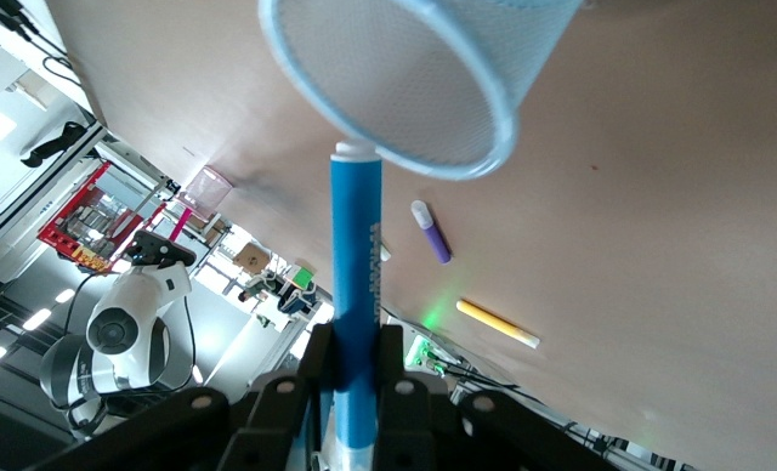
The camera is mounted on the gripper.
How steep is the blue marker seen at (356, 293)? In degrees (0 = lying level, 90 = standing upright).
42°

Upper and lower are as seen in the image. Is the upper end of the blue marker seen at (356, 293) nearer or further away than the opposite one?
Nearer

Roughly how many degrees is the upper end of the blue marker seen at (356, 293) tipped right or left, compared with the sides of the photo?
0°

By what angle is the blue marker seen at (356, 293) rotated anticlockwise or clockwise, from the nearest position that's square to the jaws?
Clockwise by 2°

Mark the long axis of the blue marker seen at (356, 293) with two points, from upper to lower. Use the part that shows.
(356, 140) and (356, 470)

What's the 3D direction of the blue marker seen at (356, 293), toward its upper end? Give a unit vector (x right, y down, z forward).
[0.02, -0.93, -0.36]

